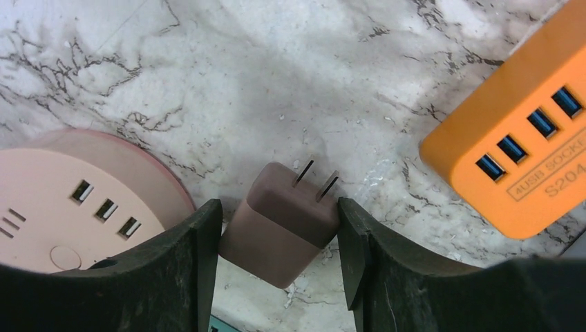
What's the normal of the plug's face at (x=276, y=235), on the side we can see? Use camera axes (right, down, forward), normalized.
(-0.04, 0.34, -0.94)
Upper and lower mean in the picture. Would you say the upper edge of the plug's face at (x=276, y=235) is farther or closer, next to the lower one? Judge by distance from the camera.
Closer
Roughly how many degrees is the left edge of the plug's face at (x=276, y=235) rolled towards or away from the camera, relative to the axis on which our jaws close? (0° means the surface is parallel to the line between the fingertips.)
3 degrees away
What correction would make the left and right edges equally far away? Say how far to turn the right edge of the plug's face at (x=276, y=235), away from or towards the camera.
Turn it 6 degrees away from the camera
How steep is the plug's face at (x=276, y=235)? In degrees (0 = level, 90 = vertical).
1 degree
